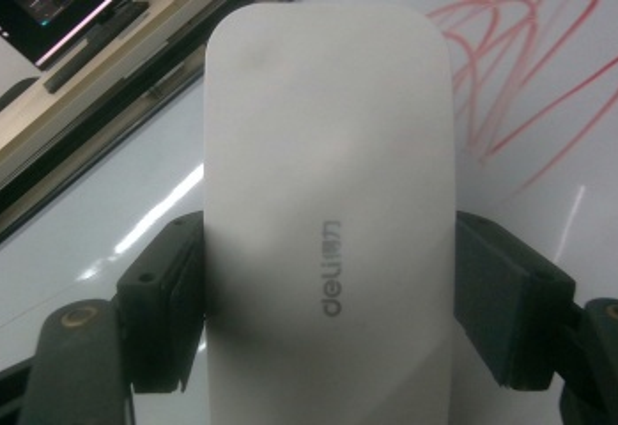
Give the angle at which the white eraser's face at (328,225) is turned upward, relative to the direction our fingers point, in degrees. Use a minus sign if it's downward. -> 19
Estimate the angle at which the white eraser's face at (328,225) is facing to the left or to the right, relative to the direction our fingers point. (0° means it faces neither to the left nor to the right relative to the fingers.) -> 1° right.
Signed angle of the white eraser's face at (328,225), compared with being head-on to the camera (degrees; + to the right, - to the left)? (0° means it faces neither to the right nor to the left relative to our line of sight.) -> 6
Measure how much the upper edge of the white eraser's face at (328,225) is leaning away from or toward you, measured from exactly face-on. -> 0°.
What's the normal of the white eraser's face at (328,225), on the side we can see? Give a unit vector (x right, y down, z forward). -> [0.06, -0.03, -1.00]
